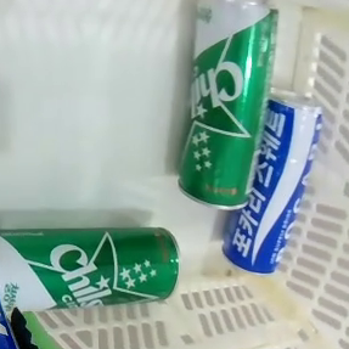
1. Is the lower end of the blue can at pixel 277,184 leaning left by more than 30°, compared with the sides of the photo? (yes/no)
no
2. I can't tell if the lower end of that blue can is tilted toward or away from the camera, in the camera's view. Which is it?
away from the camera
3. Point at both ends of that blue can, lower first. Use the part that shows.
245,270 and 300,96
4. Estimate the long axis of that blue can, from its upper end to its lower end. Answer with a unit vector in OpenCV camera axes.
x=-0.23, y=0.90, z=0.36
